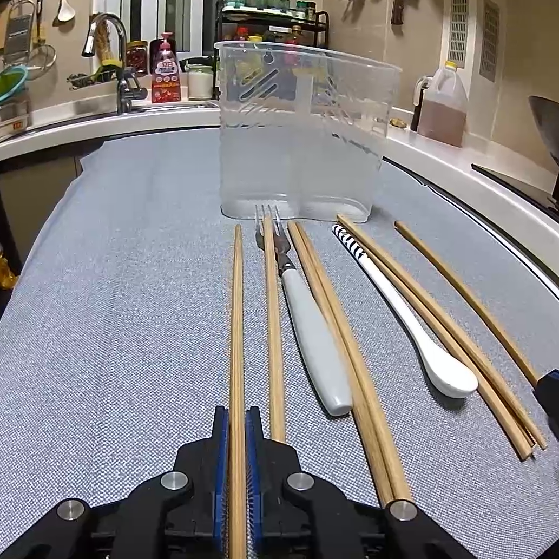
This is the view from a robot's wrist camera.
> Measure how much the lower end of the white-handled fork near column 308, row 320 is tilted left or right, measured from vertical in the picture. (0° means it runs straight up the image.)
20 deg right
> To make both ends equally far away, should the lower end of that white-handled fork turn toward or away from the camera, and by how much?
turn it 53 deg away from the camera
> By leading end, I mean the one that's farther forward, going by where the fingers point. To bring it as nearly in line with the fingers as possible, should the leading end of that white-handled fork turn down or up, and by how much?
turn it 26 deg down
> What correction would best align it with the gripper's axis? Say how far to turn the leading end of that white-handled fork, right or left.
turn it 5 deg right
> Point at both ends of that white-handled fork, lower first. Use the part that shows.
column 341, row 417 and column 270, row 224
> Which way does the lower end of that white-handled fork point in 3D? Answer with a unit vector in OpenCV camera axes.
[0.18, 0.54, -0.82]
